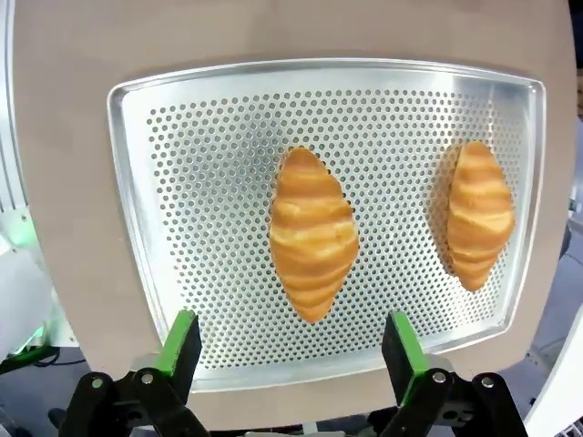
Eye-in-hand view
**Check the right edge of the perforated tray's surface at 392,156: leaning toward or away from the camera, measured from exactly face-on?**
away from the camera

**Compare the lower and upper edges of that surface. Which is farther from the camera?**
the lower edge

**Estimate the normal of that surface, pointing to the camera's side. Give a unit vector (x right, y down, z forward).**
[0.11, 0.31, -0.94]

